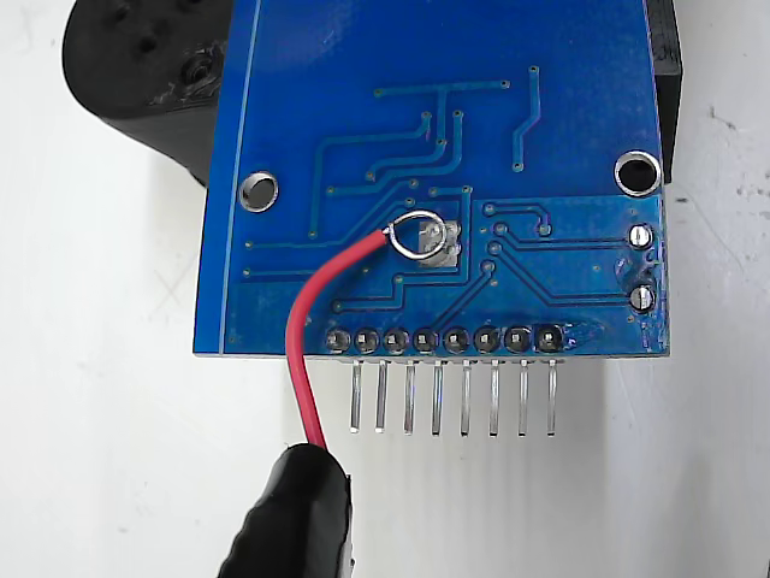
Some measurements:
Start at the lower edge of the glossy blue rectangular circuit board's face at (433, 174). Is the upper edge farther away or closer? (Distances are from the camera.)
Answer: Farther away
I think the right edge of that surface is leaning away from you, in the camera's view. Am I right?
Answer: No
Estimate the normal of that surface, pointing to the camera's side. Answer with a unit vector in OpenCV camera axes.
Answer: [-0.24, -0.24, -0.94]
